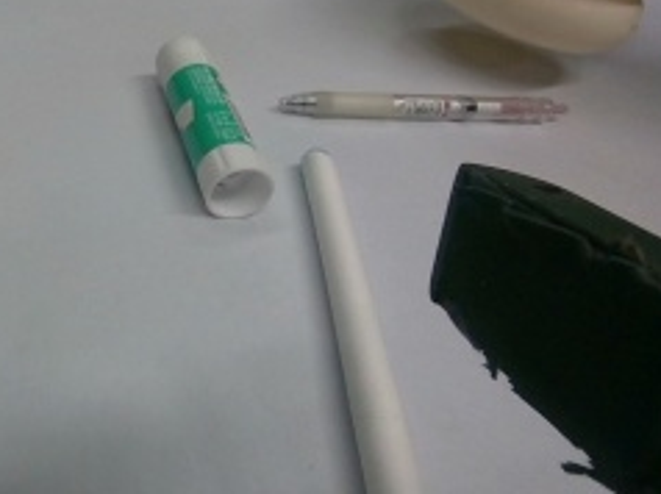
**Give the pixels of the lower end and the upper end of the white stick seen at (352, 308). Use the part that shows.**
(395, 493) and (314, 150)

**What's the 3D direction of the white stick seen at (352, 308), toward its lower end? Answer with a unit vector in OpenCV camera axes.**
[0.14, 0.72, -0.68]

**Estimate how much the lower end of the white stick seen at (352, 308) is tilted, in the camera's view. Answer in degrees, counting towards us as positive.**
40

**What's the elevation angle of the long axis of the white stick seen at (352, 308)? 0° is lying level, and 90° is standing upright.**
0°.

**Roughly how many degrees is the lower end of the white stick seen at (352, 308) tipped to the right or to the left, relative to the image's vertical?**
Right by 13°.

